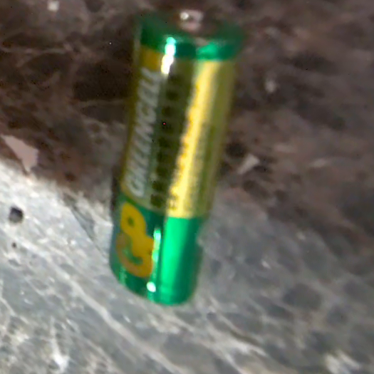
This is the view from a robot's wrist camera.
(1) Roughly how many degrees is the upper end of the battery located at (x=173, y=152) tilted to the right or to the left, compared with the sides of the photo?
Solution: right by 10°
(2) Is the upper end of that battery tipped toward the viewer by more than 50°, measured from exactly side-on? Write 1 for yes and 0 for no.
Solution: 0
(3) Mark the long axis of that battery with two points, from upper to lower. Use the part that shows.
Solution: (x=196, y=13) and (x=147, y=299)
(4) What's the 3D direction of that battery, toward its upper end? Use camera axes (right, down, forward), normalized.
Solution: [0.22, -0.83, -0.51]
